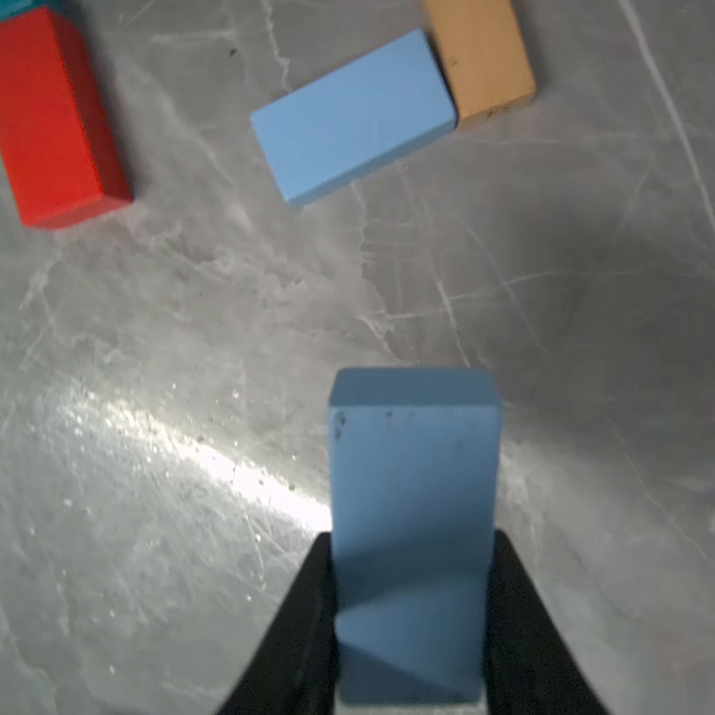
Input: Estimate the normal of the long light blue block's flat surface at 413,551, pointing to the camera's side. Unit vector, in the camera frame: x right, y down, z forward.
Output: (-0.06, 0.31, -0.95)
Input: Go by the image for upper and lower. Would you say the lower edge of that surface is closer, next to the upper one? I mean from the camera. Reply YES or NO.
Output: NO
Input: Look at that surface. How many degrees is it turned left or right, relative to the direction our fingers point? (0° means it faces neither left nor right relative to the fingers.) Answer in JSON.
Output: {"direction": "none", "degrees": 0}
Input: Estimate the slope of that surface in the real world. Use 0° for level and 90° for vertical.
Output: 10°
